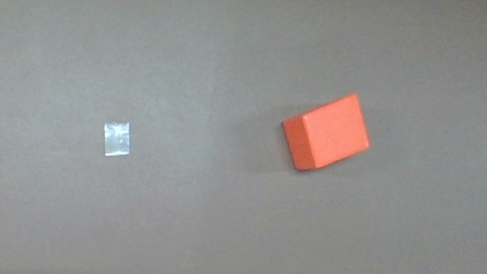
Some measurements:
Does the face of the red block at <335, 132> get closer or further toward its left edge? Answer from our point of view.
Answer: Closer
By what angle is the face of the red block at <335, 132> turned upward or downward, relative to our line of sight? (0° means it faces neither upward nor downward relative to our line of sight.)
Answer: 1 deg down
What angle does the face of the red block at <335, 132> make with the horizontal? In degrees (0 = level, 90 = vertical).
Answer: 4 deg
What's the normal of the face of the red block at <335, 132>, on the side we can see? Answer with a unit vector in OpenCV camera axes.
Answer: (0.31, 0.01, -0.95)
